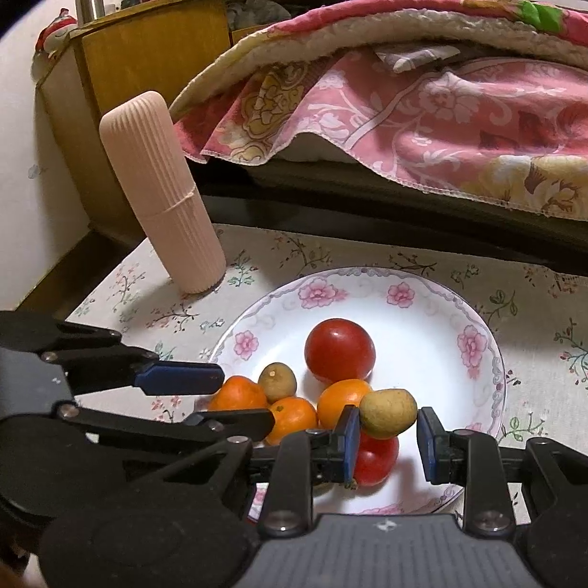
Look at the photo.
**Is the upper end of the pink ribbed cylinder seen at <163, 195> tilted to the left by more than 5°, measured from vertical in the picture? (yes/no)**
yes

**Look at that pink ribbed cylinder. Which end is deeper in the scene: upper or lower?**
lower

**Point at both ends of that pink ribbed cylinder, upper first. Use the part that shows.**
<126, 101> and <209, 288>

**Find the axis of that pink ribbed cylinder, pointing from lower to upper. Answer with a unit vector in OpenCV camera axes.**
x=-0.26, y=-0.70, z=-0.66

